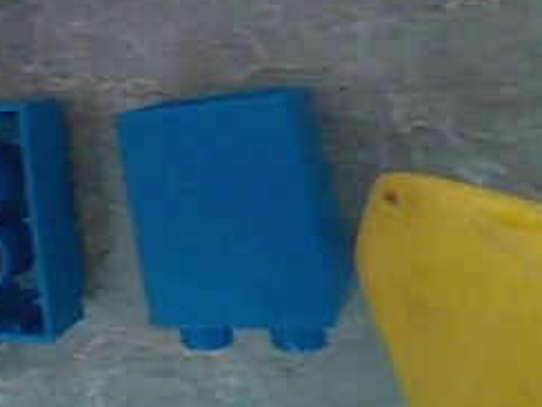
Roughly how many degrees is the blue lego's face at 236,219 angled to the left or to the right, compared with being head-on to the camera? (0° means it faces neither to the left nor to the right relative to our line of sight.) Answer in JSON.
{"direction": "left", "degrees": 12}
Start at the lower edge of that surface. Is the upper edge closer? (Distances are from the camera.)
Yes.
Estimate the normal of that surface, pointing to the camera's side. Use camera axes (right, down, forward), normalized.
[-0.17, 0.16, -0.97]
